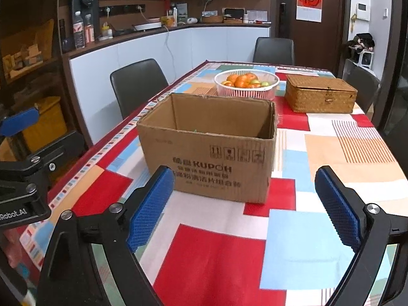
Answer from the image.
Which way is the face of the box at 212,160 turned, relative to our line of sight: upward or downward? Downward.
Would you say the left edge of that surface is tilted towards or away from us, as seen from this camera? Away from us.
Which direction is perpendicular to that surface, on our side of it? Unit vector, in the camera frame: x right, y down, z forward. [-0.32, 0.62, -0.71]
